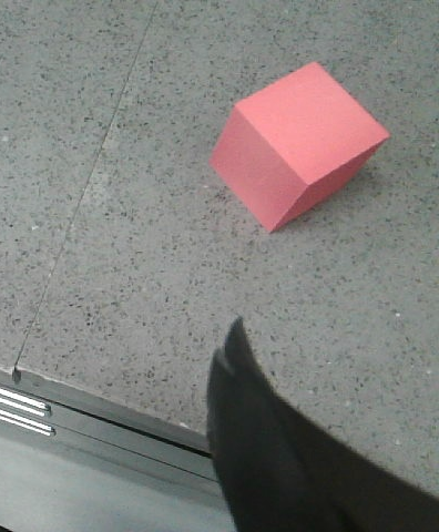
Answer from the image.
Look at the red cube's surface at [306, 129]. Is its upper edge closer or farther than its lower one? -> farther
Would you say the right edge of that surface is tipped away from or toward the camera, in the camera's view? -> away
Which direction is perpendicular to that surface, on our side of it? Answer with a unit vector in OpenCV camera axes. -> [0.26, -0.36, -0.90]
